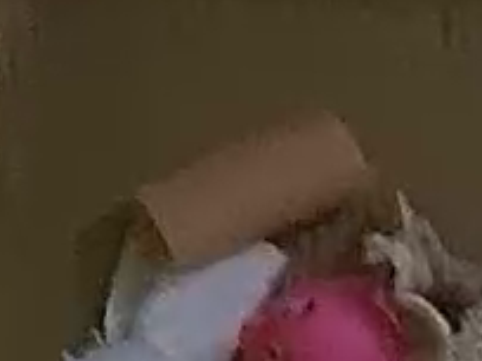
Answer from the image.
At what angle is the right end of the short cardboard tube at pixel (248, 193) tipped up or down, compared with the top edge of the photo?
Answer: 19° up.
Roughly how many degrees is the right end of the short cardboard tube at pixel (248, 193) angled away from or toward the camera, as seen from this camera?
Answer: 21° away.
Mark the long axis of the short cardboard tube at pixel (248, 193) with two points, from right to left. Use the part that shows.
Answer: (367, 151) and (129, 234)
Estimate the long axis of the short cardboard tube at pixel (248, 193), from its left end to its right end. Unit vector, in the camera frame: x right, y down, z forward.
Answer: x=0.88, y=-0.30, z=0.35
